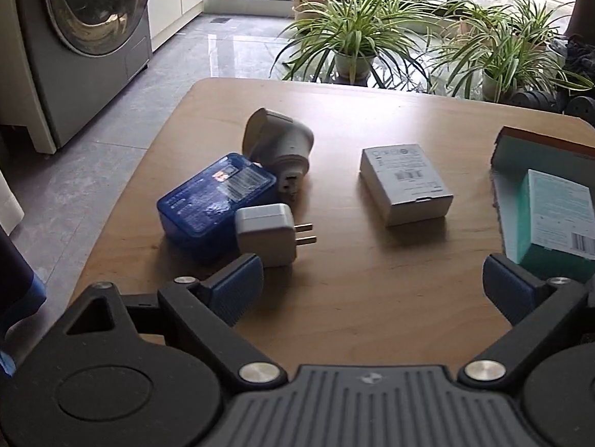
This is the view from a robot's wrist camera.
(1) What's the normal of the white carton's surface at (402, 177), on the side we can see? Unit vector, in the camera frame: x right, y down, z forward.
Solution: [0.01, -0.67, -0.75]
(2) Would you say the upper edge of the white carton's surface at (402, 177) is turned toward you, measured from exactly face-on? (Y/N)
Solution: N
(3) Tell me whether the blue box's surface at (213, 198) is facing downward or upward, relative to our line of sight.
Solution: up
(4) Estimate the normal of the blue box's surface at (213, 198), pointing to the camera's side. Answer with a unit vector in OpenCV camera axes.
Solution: [-0.01, -0.67, -0.74]
